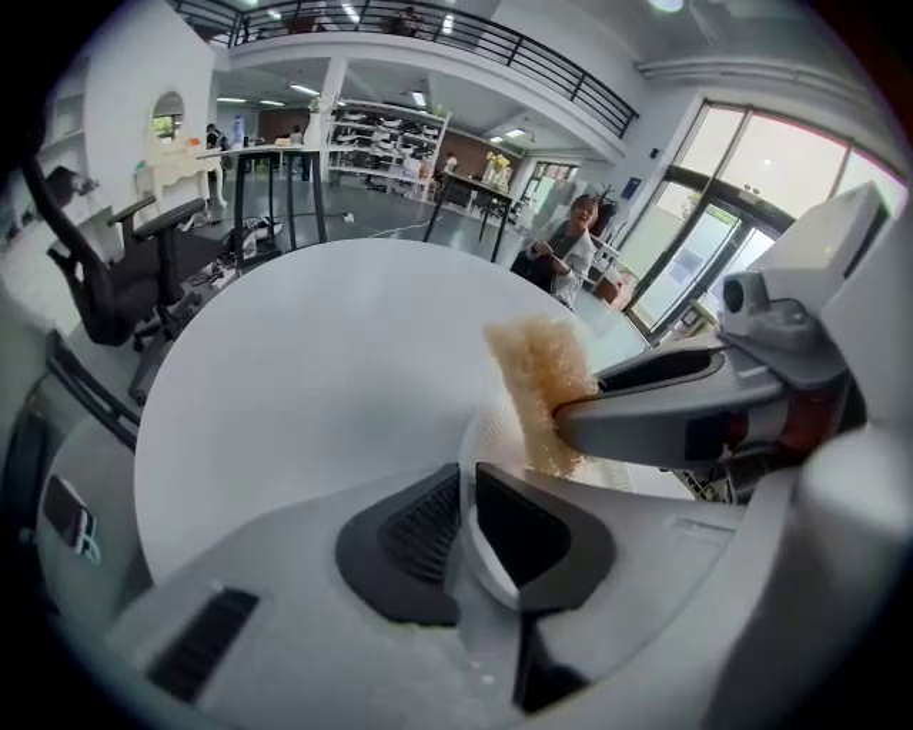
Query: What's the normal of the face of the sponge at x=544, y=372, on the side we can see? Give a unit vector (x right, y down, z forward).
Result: [-0.07, 0.06, -1.00]
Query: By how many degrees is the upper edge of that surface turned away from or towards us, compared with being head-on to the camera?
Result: 6 degrees towards
